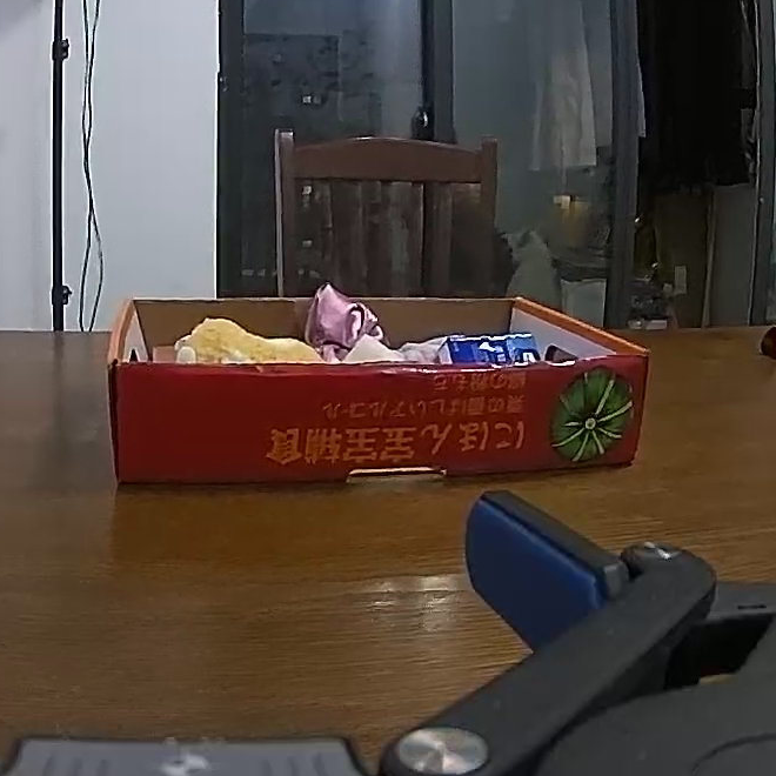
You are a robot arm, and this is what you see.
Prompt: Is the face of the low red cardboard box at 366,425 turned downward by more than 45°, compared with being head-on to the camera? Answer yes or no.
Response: no

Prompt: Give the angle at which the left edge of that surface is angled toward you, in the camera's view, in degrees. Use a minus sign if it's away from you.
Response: 14

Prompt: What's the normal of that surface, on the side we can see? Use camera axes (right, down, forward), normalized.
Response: (0.25, 0.31, -0.92)

